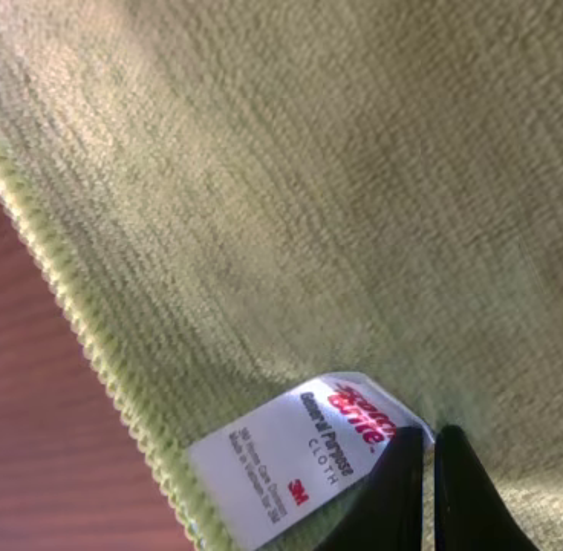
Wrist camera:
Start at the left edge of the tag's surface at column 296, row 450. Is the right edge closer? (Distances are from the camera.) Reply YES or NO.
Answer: YES
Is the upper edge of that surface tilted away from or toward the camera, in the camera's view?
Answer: toward
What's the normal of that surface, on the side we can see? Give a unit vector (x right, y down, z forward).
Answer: x=-0.49, y=0.20, z=-0.85
